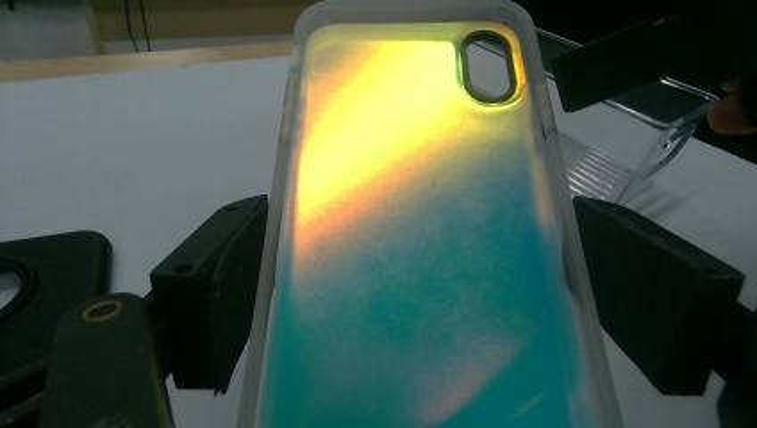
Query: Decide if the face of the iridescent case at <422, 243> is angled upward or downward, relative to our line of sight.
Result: up
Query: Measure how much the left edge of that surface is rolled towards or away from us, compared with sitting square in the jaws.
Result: away by 2 degrees
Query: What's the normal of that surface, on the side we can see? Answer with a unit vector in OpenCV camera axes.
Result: [-0.03, -0.32, -0.95]
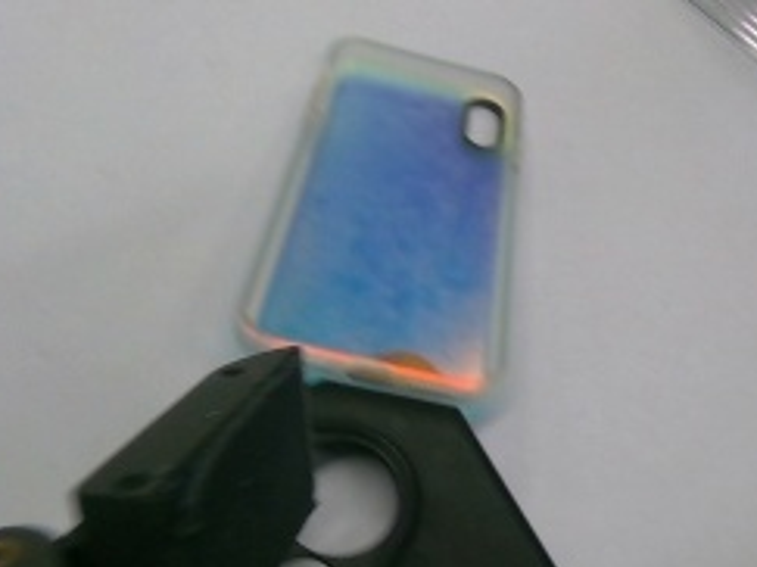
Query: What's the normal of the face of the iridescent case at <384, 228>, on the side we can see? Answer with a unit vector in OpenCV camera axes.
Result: [0.11, -0.58, -0.81]
